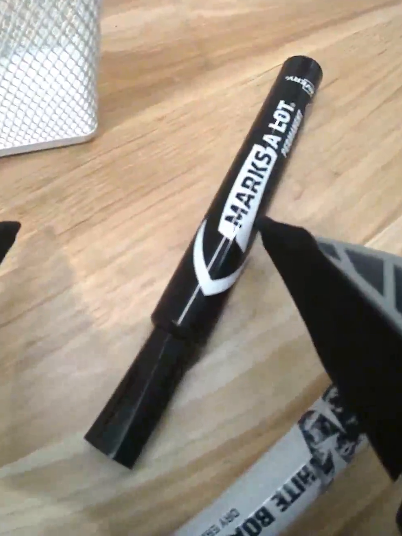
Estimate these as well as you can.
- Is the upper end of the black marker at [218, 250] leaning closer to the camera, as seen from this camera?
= nope
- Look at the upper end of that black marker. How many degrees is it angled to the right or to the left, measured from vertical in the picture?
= to the right by 26°
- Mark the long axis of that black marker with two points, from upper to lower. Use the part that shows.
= [306, 56] and [109, 456]
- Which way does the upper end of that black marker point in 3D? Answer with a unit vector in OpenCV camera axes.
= [0.44, -0.83, 0.34]
